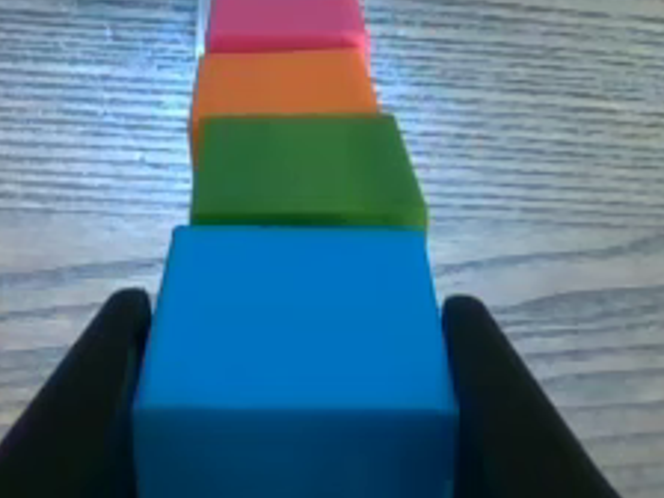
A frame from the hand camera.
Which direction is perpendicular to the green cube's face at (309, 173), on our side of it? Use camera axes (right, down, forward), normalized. [0.03, -0.81, -0.59]
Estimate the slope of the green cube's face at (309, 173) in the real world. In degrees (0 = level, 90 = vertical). 84°
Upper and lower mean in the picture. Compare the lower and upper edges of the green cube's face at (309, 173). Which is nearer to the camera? lower
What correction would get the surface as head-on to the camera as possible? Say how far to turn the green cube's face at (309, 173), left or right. turn it left by 2°
